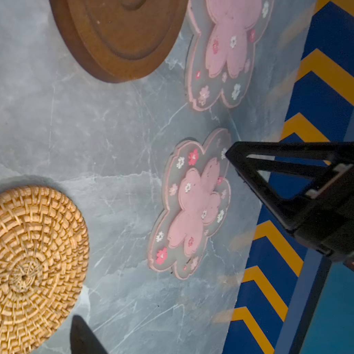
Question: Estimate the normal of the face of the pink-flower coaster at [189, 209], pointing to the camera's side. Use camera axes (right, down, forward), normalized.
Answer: x=0.88, y=0.18, z=-0.43

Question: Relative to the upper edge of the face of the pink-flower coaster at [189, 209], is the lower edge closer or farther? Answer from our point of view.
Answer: farther

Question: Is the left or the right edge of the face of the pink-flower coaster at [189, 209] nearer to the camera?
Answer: left

